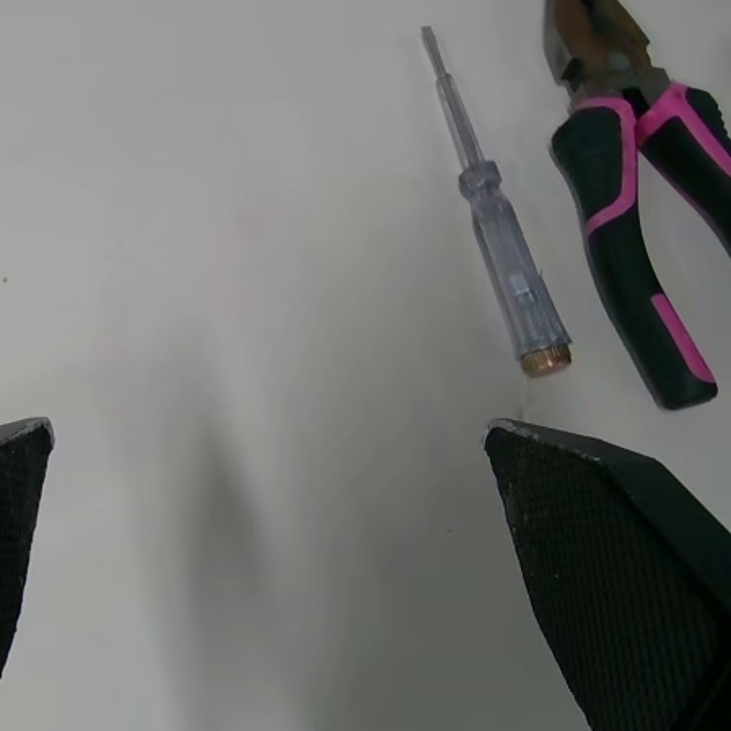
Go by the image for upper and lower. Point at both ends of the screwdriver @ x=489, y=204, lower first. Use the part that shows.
x=550, y=373 and x=423, y=27
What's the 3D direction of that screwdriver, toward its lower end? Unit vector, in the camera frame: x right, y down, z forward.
x=0.22, y=0.90, z=-0.37
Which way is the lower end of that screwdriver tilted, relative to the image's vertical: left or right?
Right.
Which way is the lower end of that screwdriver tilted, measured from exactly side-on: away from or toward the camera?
Toward the camera.
